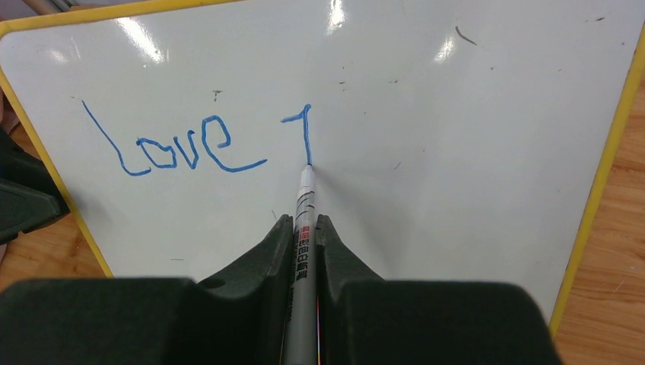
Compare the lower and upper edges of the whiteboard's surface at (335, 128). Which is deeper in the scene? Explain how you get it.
Normal (right, down, forward): x=-0.13, y=0.46, z=-0.88
Result: Lower.
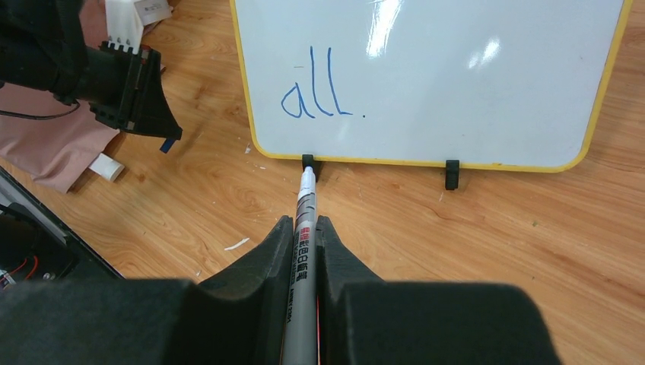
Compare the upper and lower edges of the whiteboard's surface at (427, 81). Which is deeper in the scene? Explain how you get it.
Normal (right, down, forward): x=-0.31, y=0.42, z=-0.85
Result: Lower.
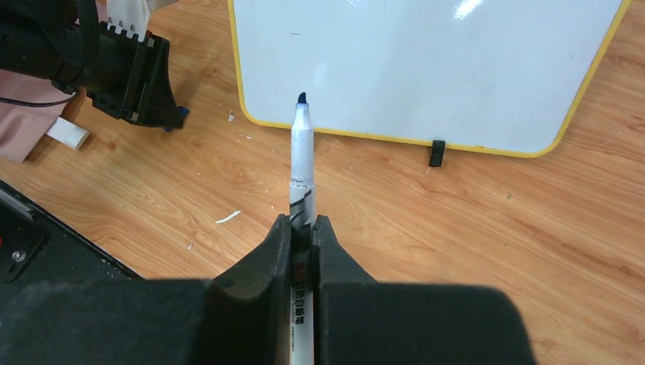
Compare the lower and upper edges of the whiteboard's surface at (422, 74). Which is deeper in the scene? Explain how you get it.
Normal (right, down, forward): x=-0.22, y=0.56, z=-0.80
Result: Lower.
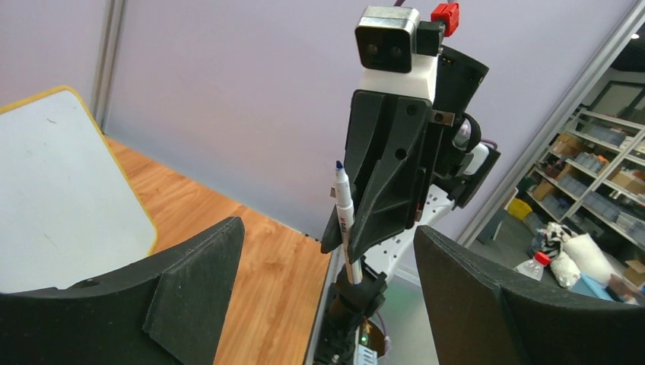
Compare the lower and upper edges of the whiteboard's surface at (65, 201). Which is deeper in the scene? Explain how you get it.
Normal (right, down, forward): x=0.97, y=-0.24, z=0.00
Result: Upper.
